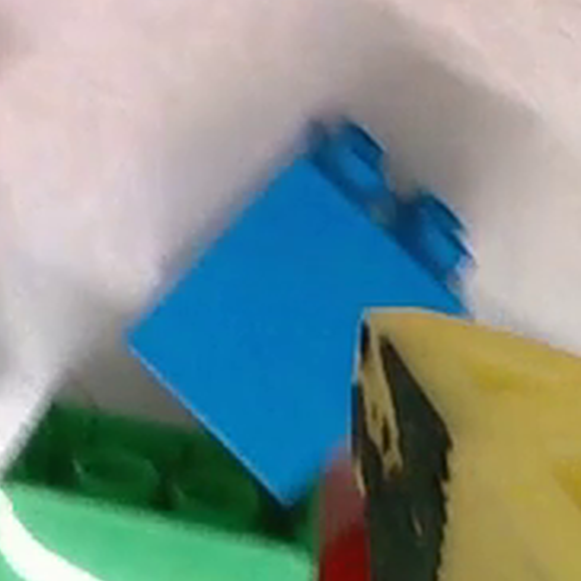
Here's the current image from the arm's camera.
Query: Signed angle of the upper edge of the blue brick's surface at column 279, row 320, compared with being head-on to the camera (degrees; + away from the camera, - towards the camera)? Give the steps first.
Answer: Normal (right, down, forward): [-0.08, 0.28, -0.96]
Result: -18
